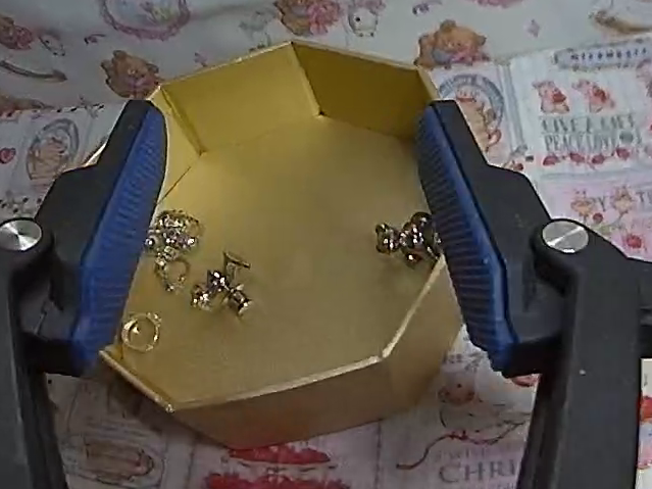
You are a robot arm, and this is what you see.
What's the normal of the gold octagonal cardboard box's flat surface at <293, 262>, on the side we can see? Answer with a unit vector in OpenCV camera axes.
x=-0.25, y=-0.48, z=-0.84
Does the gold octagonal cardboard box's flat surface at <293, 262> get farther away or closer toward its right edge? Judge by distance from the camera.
Closer
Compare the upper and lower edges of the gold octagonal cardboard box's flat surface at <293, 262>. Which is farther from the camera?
Upper
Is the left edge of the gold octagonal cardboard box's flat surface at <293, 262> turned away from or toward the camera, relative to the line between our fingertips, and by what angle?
Away by 17 deg
